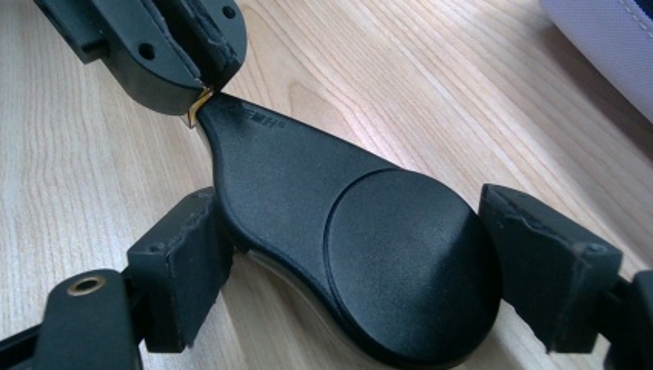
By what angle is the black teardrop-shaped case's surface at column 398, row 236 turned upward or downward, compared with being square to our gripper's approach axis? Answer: 44° up
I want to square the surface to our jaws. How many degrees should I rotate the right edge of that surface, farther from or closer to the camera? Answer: turn it 9° closer to the camera
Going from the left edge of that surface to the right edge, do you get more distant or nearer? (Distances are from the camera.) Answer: more distant
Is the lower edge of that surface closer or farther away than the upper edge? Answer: closer
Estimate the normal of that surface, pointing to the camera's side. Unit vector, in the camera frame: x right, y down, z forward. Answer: x=0.17, y=-0.44, z=-0.88
